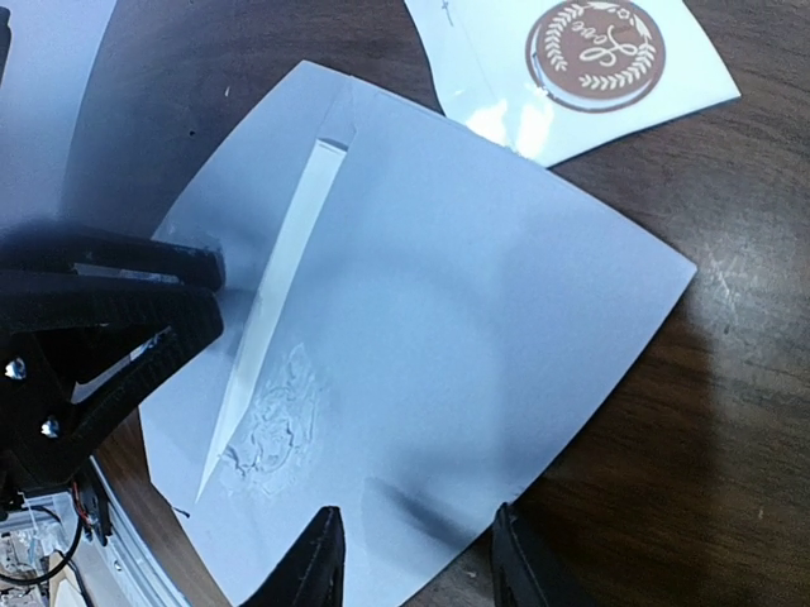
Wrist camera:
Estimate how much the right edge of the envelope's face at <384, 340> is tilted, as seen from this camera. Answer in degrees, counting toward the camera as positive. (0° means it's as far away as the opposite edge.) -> 36
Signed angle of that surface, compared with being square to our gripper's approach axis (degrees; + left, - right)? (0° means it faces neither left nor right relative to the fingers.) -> 34
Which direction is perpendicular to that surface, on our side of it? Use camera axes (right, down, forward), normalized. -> x=-0.54, y=0.00, z=-0.84
